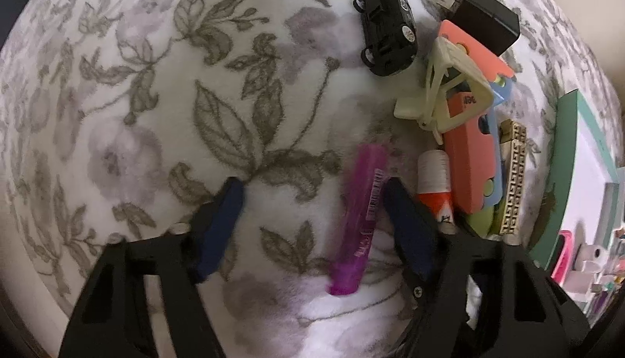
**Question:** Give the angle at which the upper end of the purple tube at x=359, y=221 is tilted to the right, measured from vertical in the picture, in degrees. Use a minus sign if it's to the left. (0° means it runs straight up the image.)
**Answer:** 12

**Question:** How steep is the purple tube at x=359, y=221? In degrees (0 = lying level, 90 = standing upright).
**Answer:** 3°

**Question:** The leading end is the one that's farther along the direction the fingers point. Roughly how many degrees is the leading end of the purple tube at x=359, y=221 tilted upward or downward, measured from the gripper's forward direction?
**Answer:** Up by 55°

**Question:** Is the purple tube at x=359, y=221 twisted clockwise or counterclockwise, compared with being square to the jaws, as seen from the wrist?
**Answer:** CW

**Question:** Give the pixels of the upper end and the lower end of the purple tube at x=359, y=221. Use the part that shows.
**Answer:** x=373, y=143 and x=341, y=296

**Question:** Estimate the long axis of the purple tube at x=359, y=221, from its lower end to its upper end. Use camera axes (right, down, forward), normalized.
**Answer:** (0.21, -0.97, 0.09)

